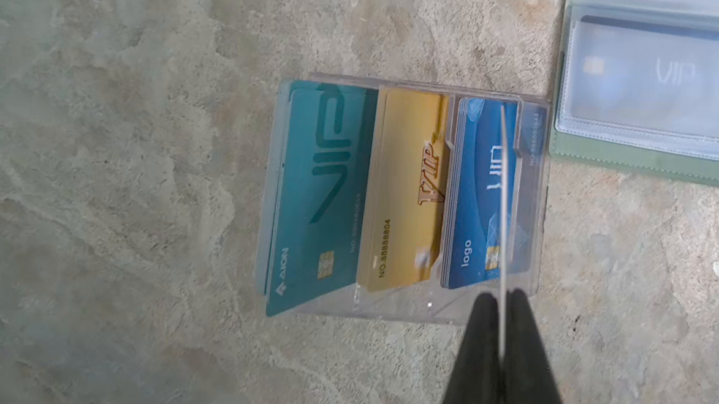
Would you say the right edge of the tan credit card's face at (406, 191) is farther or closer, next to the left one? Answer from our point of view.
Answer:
Farther.
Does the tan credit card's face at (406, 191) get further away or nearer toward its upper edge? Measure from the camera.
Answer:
Nearer.
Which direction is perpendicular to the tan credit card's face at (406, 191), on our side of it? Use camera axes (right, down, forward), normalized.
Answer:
[0.38, 0.25, -0.89]
